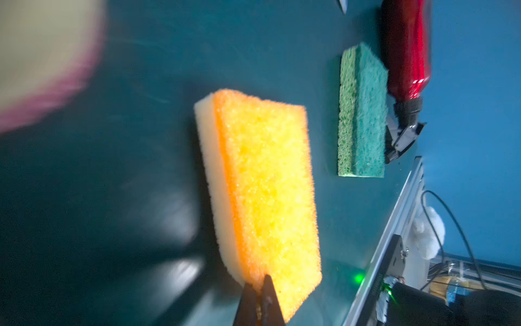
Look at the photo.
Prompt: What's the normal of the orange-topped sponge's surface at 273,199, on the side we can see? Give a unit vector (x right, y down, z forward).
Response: (0.64, -0.11, -0.76)

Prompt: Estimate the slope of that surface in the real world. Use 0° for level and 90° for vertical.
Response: 4 degrees

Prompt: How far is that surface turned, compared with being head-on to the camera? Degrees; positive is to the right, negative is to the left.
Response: 44

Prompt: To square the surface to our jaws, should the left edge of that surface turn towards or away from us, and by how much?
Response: Turn it away from us by 38 degrees

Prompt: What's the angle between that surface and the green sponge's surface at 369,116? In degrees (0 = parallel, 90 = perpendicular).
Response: 5 degrees

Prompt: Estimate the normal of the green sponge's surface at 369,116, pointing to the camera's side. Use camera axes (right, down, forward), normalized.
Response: (0.62, -0.03, -0.79)

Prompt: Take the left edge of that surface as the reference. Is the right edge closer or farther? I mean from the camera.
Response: Farther

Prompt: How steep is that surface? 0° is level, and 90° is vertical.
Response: 1 degree

